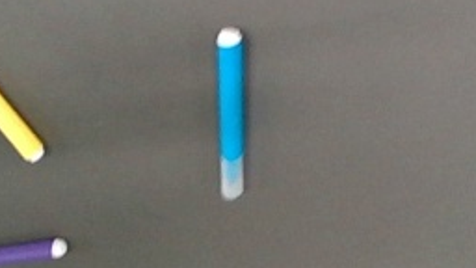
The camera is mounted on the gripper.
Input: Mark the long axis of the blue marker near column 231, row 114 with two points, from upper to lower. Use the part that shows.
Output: column 230, row 28 and column 231, row 200
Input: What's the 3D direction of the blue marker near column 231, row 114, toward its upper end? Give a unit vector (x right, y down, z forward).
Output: [0.00, -0.81, -0.59]
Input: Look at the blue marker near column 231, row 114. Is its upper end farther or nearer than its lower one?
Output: nearer
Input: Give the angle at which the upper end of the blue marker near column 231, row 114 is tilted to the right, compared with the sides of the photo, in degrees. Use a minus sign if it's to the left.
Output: 0
